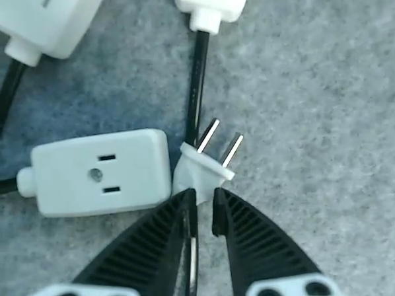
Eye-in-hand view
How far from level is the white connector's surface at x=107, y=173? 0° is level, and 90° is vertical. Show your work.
Normal (right, down, forward): (-0.02, 0.13, -0.99)
Up: (-0.05, 0.12, -0.99)
Result: 2 deg

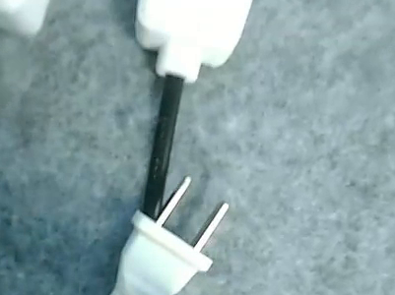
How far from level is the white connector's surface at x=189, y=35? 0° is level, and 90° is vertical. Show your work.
Normal (right, down, forward): (0.06, 0.14, -0.99)
Up: (0.15, -0.15, -0.98)
Result: 17 deg

